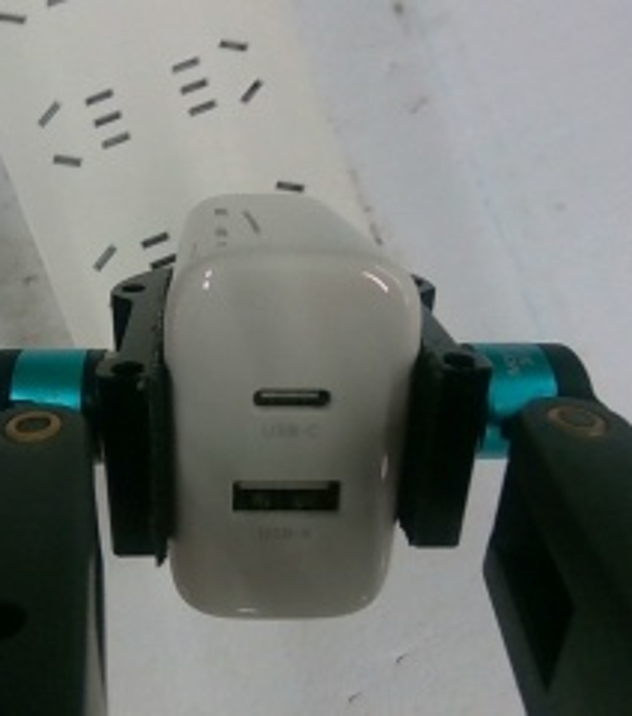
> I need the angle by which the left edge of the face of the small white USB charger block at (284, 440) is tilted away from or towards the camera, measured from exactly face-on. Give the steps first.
Normal (right, down, forward): x=0.15, y=0.29, z=-0.95
Result: 6 degrees towards the camera
